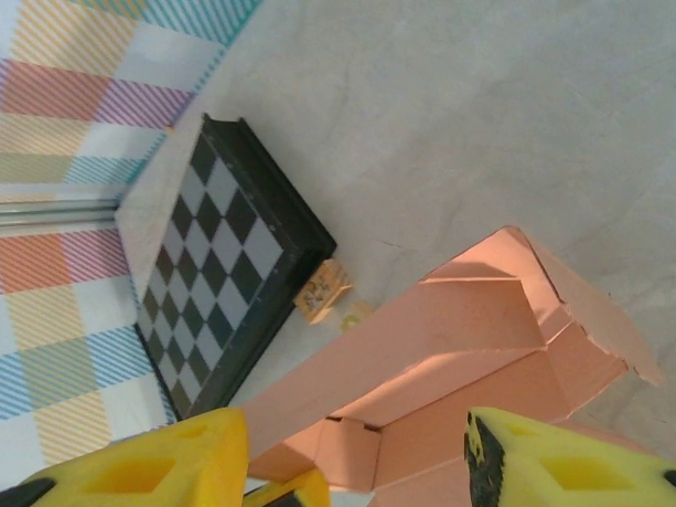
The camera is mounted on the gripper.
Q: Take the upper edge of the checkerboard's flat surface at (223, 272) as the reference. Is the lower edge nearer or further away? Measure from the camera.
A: Further away.
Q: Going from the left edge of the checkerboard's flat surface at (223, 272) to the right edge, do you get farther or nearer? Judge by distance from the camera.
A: Nearer.
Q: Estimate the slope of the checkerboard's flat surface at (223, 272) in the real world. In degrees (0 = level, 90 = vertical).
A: 0°.
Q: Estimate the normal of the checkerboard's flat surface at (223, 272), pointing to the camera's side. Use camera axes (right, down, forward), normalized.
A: x=-0.69, y=0.13, z=-0.71
